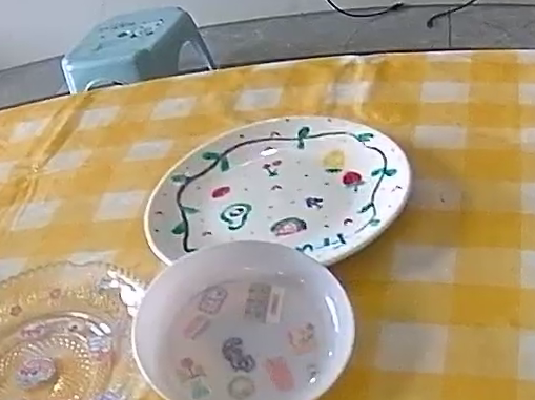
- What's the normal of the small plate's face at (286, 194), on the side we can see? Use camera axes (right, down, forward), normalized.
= x=-0.24, y=-0.77, z=-0.59
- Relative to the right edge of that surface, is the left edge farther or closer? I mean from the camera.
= farther
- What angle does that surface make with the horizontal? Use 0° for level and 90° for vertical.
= 1°
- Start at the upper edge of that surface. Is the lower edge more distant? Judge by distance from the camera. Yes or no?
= no
